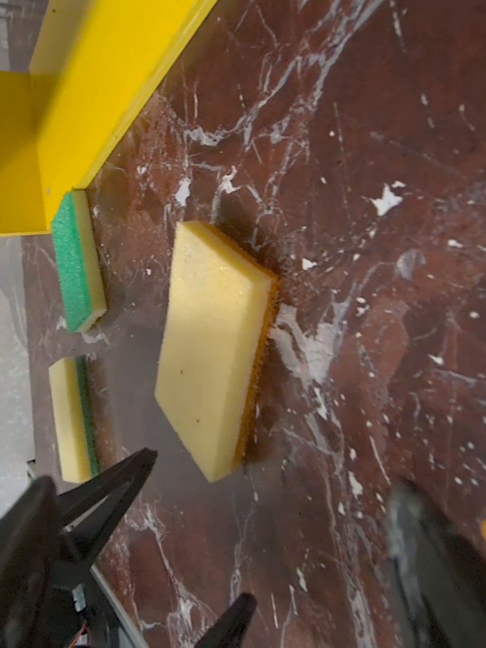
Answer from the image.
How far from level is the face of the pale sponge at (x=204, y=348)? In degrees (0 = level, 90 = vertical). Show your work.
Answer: Normal (right, down, forward): [-0.78, 0.18, -0.59]
Up: [-0.81, 0.15, -0.56]
Result: 3 deg
